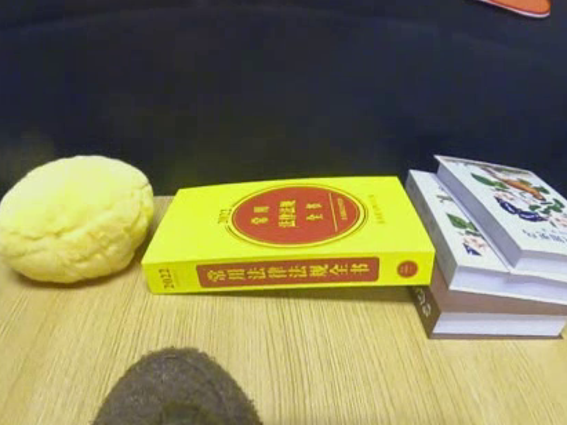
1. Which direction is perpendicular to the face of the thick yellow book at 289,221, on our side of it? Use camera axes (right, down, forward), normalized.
[-0.07, -0.87, -0.49]
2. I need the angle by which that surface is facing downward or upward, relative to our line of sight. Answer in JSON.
{"direction": "up", "degrees": 59}
